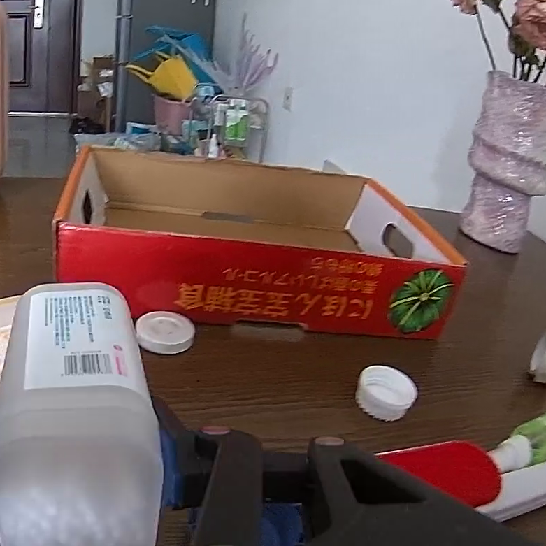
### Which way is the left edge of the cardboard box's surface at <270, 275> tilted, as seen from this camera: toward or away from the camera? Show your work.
Normal (right, down, forward): (0.21, 0.51, -0.84)
Result: toward

